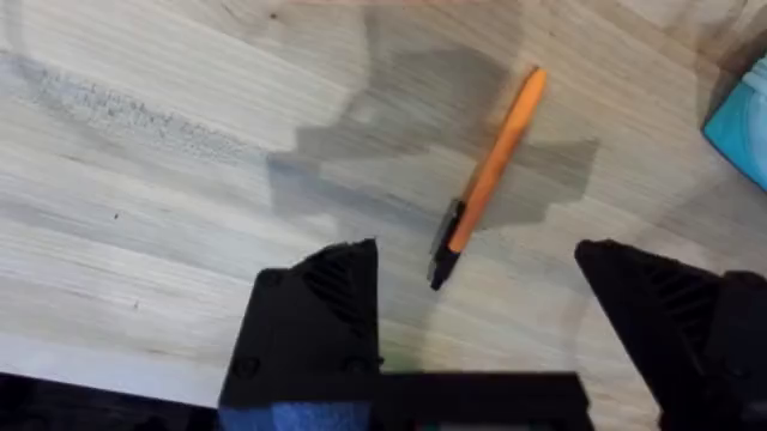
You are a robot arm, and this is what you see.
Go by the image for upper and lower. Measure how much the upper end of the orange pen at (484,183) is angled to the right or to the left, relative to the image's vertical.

28° right.

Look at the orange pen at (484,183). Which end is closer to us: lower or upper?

Upper.

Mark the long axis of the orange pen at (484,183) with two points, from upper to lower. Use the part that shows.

(544,70) and (430,286)

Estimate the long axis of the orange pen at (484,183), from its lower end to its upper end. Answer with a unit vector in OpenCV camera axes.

x=0.35, y=-0.83, z=-0.43

